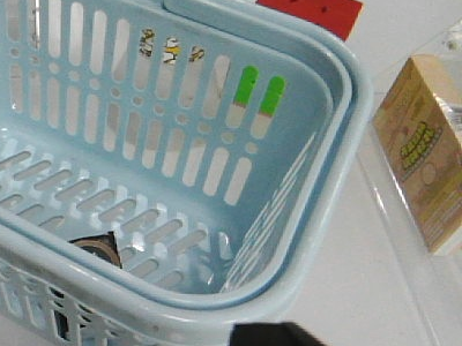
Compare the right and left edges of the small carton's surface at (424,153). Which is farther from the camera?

The left edge.

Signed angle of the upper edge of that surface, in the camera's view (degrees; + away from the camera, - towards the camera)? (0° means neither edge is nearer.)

3

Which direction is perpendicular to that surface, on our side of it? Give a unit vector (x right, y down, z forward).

(-0.95, -0.01, -0.30)

